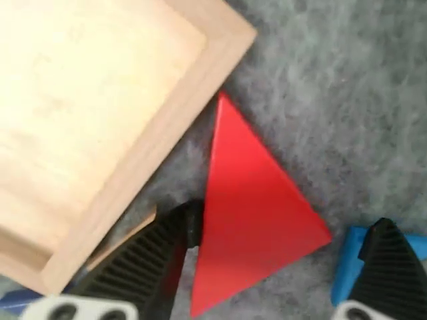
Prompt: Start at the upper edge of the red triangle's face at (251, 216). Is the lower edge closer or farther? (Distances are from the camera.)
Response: farther

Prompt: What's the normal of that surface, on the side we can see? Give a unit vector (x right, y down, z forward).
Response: [0.01, 0.41, -0.91]

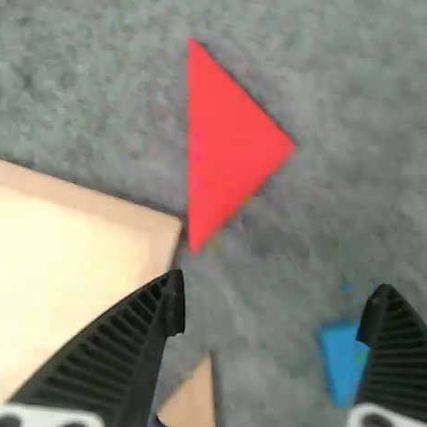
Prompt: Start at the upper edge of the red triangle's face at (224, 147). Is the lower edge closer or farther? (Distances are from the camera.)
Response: closer

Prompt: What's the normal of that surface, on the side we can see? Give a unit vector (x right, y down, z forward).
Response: [0.13, -0.07, -0.99]

